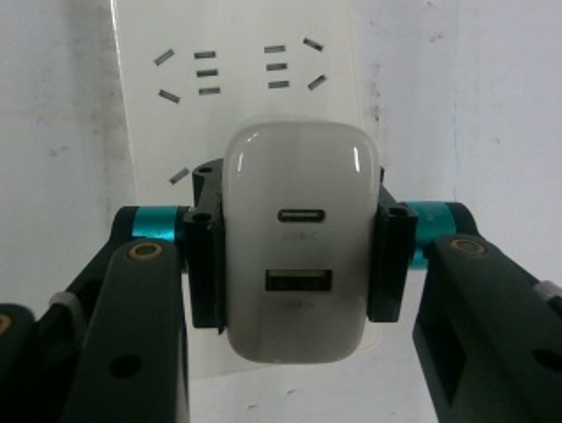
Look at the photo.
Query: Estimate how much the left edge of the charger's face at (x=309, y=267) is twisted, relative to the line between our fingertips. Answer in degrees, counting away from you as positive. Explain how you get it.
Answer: Normal (right, down, forward): x=0.10, y=0.23, z=-0.97
Line between the fingertips: x=1.00, y=0.01, z=0.08
Result: -2
